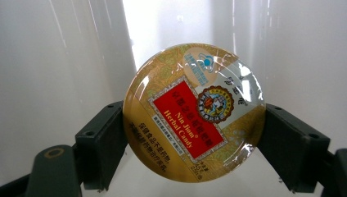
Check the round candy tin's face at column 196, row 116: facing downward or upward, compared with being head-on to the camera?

Down.

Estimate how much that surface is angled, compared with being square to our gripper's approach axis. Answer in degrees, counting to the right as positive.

0

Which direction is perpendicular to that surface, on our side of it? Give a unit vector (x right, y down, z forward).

[0.00, 0.22, -0.98]

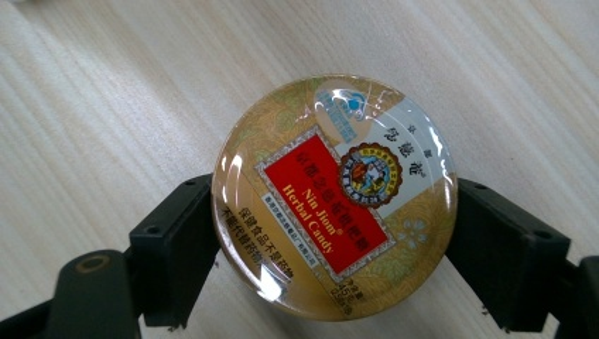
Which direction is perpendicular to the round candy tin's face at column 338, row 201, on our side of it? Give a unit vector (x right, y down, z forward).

[0.03, 0.02, -1.00]

